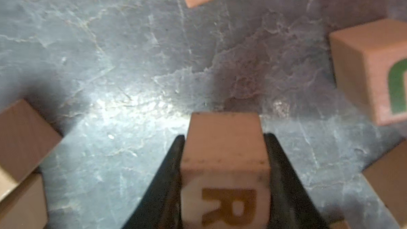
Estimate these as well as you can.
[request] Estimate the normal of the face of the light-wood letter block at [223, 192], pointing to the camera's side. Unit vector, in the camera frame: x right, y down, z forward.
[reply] x=-0.06, y=0.53, z=-0.84
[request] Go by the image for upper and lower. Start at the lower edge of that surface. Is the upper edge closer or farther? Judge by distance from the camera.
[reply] closer
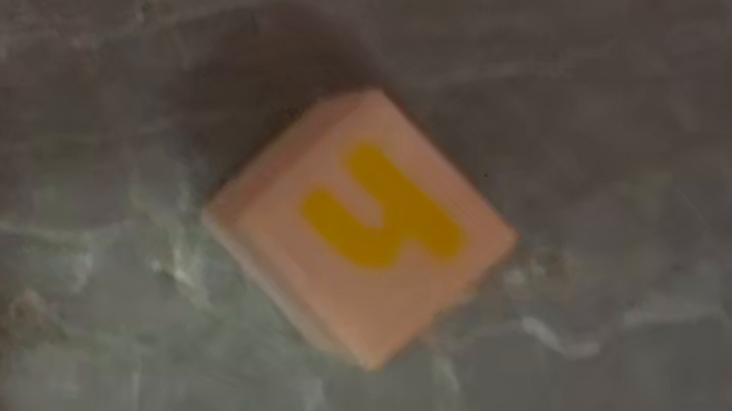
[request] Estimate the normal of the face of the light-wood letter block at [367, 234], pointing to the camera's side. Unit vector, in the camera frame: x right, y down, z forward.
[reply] x=0.33, y=0.01, z=-0.94
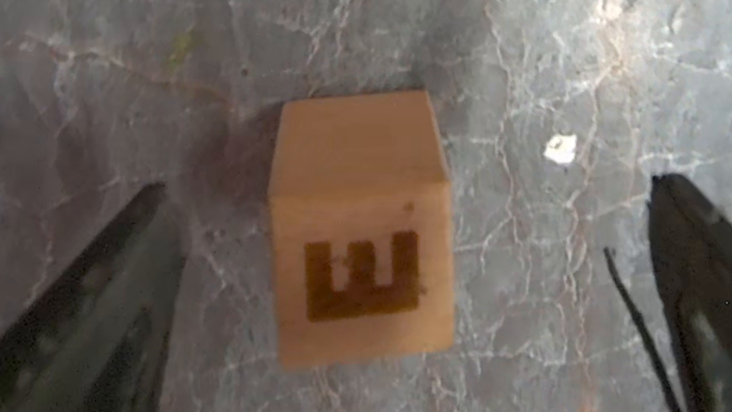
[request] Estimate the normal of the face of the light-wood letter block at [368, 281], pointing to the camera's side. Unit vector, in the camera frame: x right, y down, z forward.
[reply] x=0.04, y=0.59, z=-0.81
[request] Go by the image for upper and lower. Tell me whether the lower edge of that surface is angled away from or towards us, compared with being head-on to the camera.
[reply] away
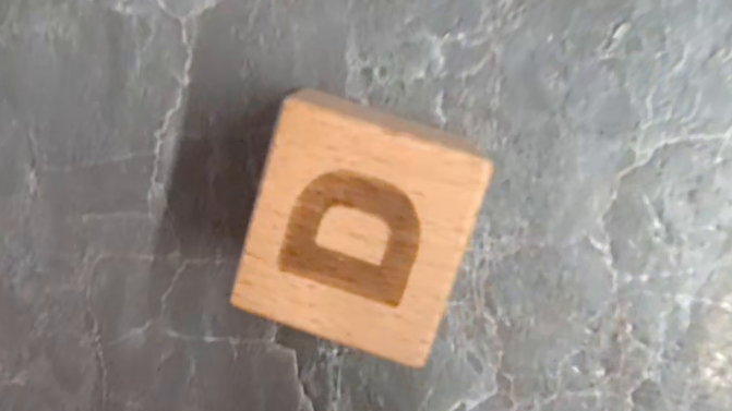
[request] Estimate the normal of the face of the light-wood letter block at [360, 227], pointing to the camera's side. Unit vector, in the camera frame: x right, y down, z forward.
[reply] x=0.00, y=0.19, z=-0.98
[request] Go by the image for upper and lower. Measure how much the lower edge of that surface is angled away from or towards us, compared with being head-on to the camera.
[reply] away by 12°
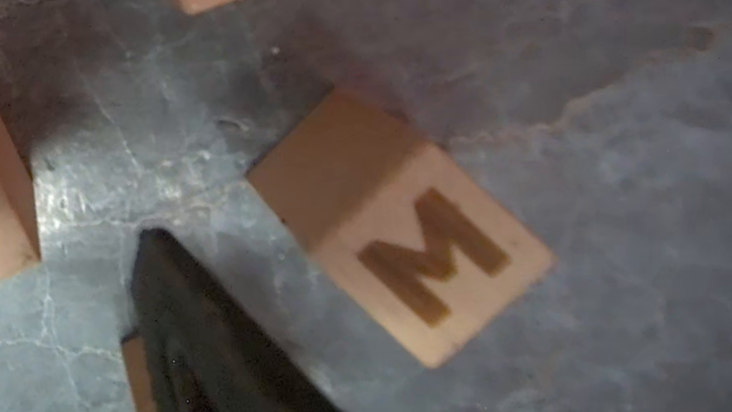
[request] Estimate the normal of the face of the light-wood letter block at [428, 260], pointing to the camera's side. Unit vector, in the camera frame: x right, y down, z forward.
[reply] x=0.45, y=0.41, z=-0.79
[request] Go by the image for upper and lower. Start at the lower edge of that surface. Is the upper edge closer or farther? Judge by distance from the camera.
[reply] closer
